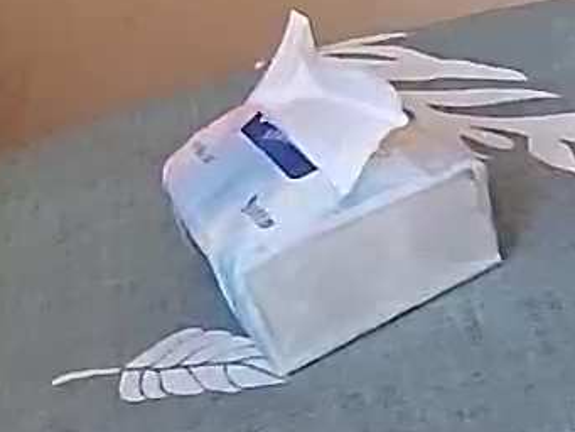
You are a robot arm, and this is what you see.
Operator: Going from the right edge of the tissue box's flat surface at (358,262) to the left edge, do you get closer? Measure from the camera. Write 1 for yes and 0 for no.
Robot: 1
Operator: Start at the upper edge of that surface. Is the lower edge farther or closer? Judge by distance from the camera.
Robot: Farther.
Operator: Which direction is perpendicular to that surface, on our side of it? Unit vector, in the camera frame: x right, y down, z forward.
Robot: [0.29, 0.25, -0.92]
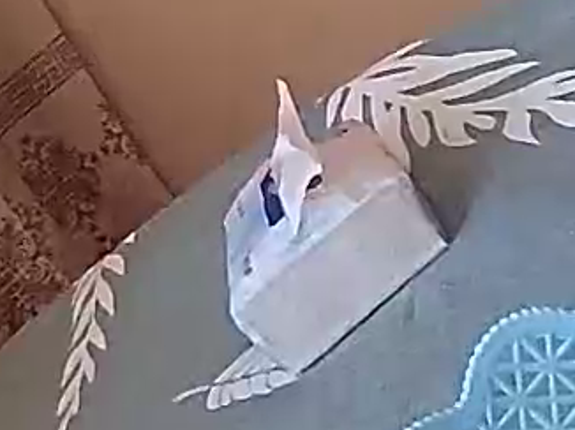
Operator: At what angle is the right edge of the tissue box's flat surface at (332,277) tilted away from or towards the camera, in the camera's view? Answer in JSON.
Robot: {"direction": "away", "degrees": 3}
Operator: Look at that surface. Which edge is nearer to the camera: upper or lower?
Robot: Upper.
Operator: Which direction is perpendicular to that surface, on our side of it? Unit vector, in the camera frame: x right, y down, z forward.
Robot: [0.01, 0.24, -0.97]
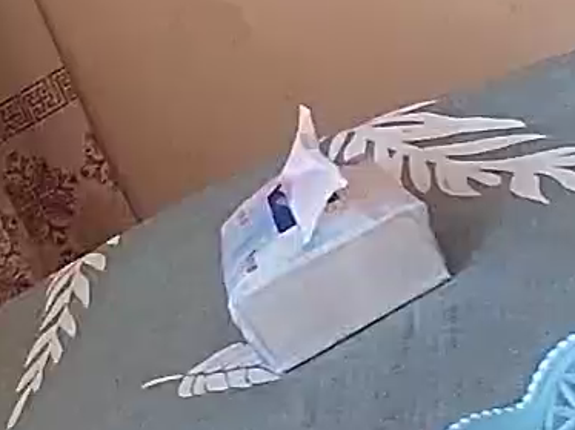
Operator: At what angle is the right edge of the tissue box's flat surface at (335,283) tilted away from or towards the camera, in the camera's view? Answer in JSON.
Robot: {"direction": "away", "degrees": 7}
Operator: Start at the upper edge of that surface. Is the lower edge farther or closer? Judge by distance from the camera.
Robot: Farther.
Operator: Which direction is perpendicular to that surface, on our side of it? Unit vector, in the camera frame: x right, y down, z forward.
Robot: [0.06, 0.18, -0.98]
